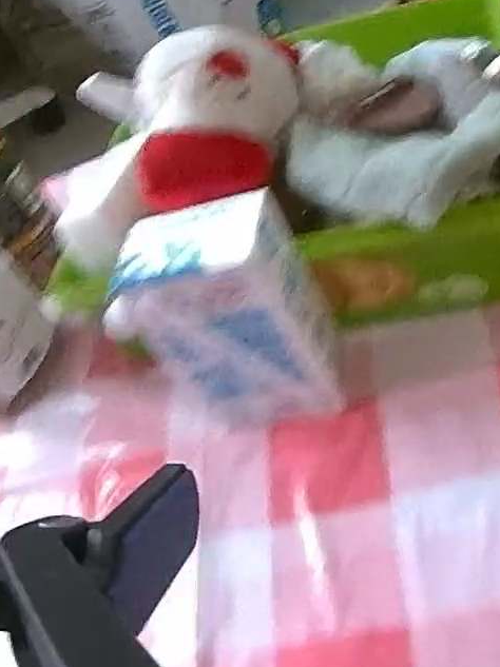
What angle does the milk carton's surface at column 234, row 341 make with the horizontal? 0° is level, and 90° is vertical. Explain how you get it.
Normal (right, down, forward): [-0.09, 0.75, -0.65]
Up: [-0.41, -0.62, -0.67]
Result: 89 degrees
